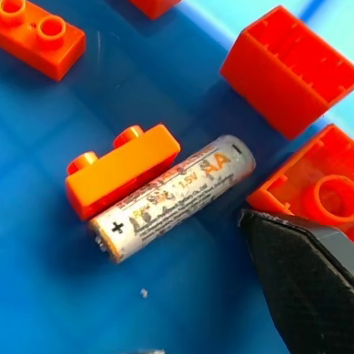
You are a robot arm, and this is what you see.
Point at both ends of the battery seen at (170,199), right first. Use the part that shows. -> (247,147) and (100,247)
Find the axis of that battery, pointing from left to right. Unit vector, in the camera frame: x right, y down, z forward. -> (0.73, -0.50, 0.47)
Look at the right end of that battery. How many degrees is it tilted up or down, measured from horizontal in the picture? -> Up by 34°
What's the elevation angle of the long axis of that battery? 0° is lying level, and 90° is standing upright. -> 2°
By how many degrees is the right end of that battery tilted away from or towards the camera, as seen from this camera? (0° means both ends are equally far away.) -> Away from the camera by 27°
